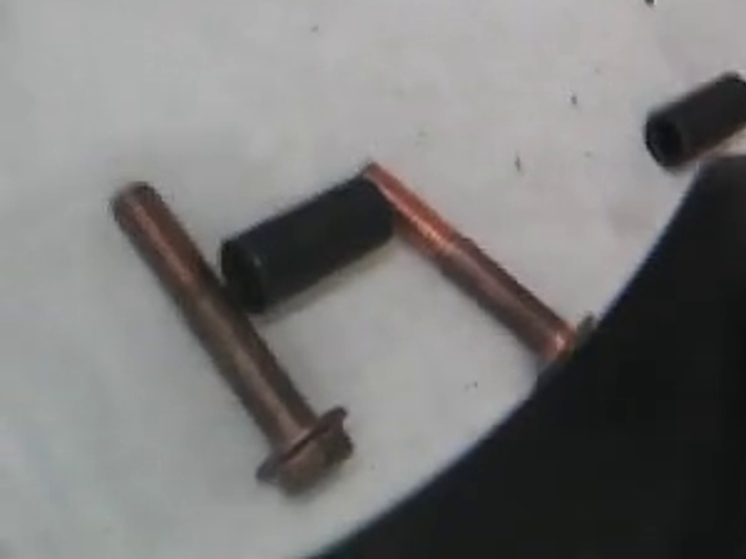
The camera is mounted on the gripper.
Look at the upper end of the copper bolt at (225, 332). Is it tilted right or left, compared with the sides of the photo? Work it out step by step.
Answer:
Ends: upper (125, 188); lower (326, 476)
Result: left
